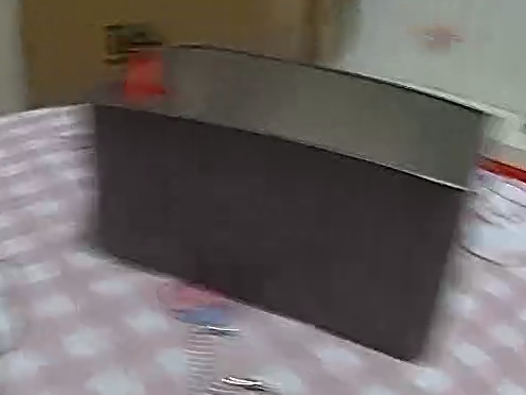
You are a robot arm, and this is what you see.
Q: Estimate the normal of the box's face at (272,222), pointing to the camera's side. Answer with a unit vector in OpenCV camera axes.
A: (-0.37, 0.40, -0.84)
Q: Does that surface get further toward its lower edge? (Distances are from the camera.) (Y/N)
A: Y
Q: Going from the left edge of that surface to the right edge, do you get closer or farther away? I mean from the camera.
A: Closer
